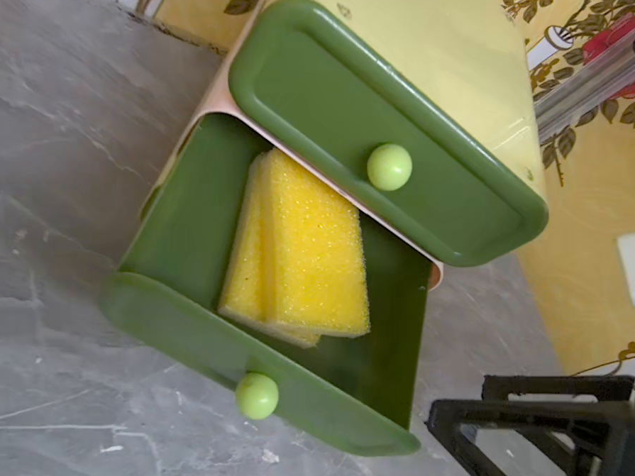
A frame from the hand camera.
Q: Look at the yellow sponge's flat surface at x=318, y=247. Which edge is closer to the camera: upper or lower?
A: the lower edge
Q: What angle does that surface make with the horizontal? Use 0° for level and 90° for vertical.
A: 7°
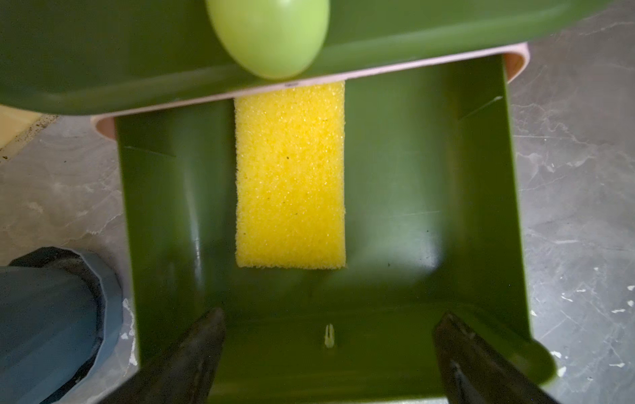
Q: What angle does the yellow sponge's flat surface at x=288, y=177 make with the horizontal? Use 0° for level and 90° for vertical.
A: 8°
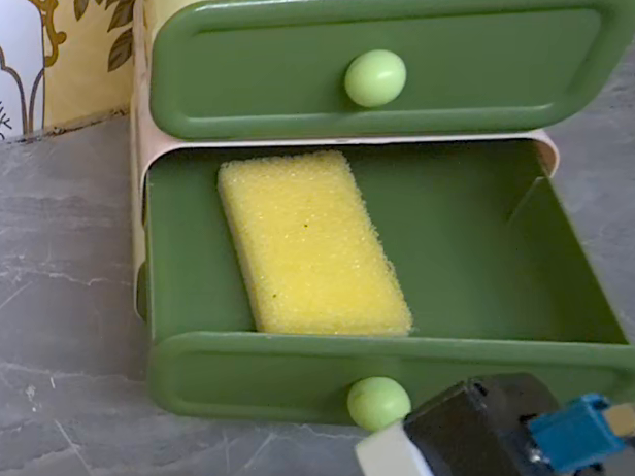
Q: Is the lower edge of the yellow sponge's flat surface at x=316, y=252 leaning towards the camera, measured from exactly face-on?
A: yes
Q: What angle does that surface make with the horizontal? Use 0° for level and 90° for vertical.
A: 3°
